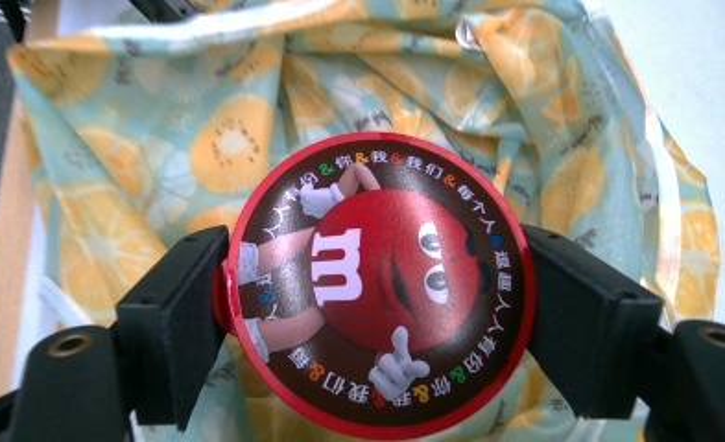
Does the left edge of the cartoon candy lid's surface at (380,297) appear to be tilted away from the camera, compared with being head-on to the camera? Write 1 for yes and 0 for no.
0
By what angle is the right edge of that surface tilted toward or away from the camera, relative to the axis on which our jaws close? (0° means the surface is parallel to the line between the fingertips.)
2 degrees away from the camera
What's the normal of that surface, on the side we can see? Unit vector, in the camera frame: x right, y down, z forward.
x=0.10, y=-0.20, z=-0.97
